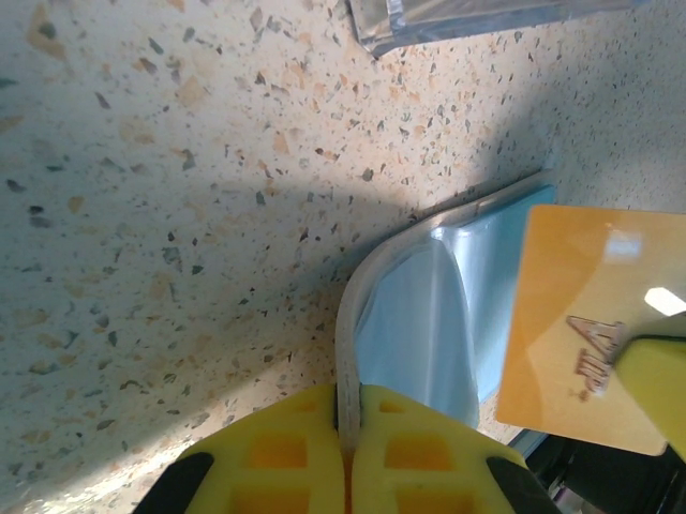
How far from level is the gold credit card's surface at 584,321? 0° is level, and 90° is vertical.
60 deg
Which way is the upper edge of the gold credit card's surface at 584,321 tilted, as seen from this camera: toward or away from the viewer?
toward
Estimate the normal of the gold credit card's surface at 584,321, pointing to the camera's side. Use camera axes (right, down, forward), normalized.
[-0.33, 0.38, -0.86]
